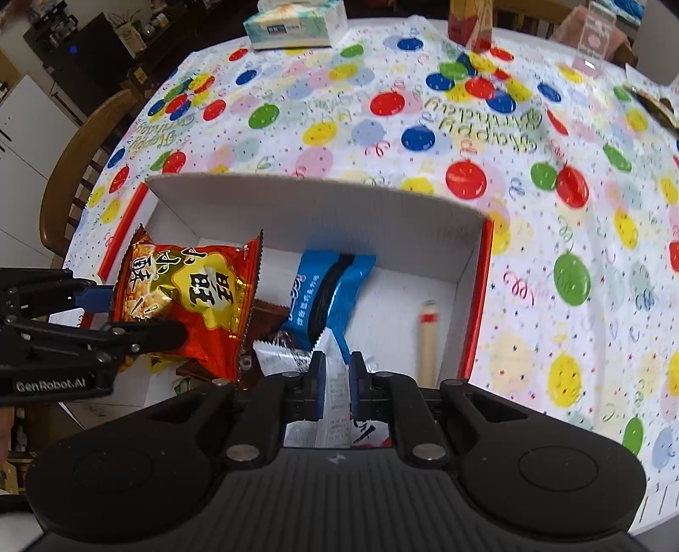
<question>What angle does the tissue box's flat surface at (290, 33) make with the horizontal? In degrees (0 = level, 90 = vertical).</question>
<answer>90°</answer>
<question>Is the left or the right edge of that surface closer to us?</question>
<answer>right</answer>
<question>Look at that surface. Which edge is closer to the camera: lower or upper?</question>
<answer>upper</answer>
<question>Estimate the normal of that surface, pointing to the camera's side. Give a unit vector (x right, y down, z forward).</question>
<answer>(-0.35, 0.89, -0.28)</answer>
